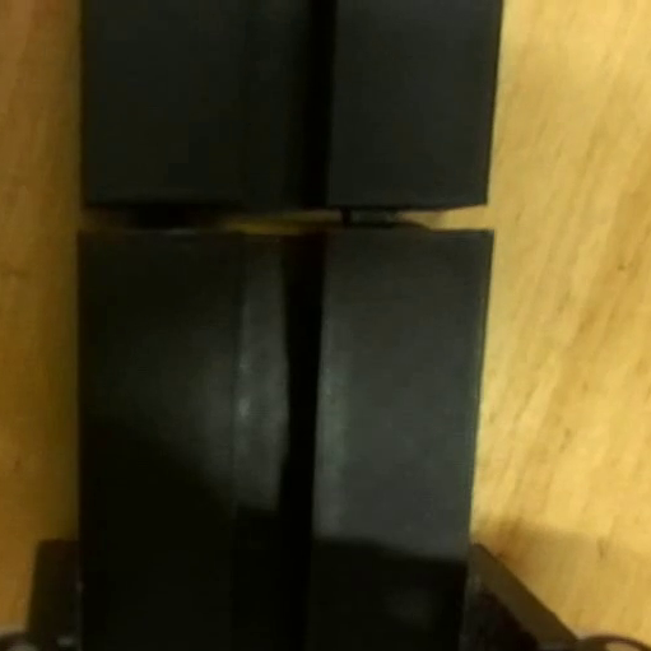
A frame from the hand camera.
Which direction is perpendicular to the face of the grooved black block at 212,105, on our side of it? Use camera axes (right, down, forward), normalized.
x=0.23, y=0.04, z=-0.97
